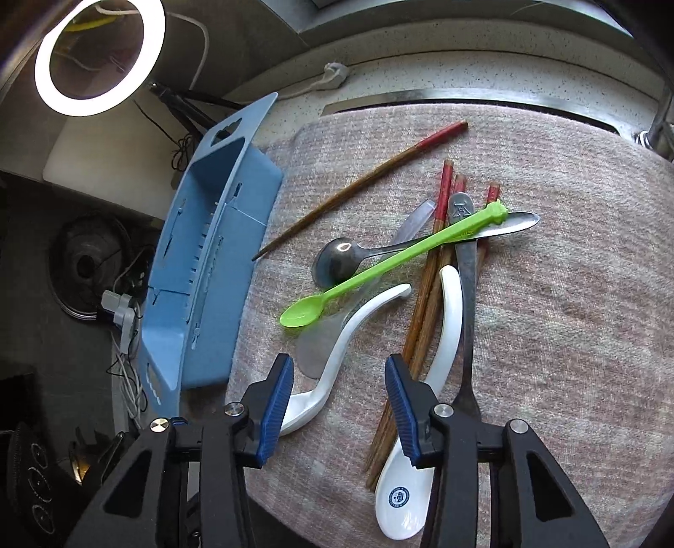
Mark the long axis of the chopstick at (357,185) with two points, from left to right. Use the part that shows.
(253,261) and (467,122)
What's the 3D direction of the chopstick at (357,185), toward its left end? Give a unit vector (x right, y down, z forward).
(-0.80, 0.47, 0.38)
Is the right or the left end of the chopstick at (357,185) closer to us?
right
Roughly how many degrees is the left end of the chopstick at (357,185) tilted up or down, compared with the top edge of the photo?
down by 33°
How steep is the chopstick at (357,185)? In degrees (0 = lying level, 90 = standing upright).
0°
